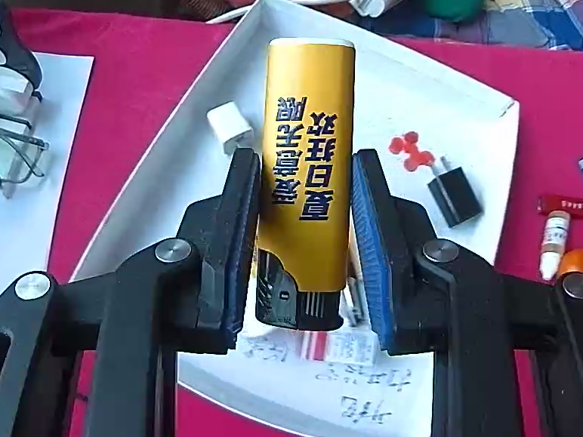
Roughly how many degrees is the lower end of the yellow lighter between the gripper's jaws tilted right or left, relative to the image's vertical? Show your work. Ends: lower x=300, y=329; upper x=311, y=39
Result: 2 degrees left
